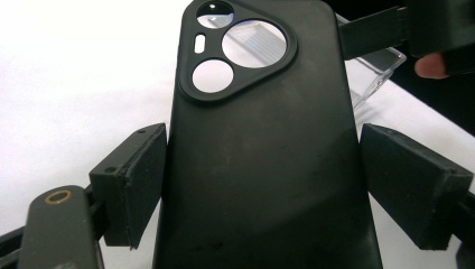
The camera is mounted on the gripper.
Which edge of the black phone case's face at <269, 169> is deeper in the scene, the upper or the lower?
the upper edge
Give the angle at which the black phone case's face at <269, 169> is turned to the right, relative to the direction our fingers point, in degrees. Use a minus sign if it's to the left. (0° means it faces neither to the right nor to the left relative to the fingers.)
-2
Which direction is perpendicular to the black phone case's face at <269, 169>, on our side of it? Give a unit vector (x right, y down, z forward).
(-0.03, -0.29, -0.96)
